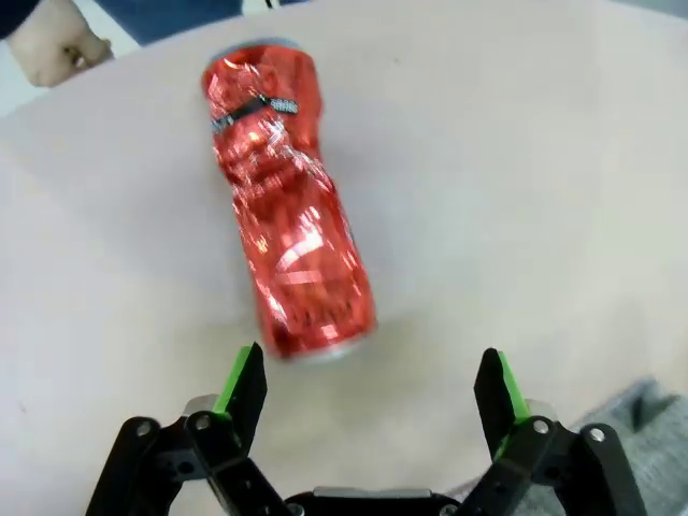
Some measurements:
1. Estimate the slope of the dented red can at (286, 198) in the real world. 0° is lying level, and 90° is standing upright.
5°.
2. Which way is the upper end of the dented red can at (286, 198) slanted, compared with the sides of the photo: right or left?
Left.
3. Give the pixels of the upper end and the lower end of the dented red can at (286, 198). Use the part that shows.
(248, 44) and (329, 351)
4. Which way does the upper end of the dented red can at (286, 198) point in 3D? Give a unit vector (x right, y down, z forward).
x=-0.26, y=-0.96, z=-0.02
